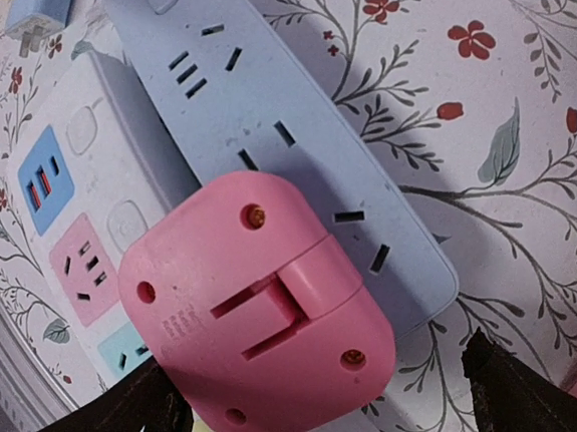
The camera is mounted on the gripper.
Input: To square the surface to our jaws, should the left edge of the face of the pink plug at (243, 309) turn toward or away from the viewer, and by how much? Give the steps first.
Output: Normal (right, down, forward): [-0.20, 0.03, -0.98]
Line between the fingertips: [0.99, -0.02, -0.11]
Result: turn it 5° toward the viewer
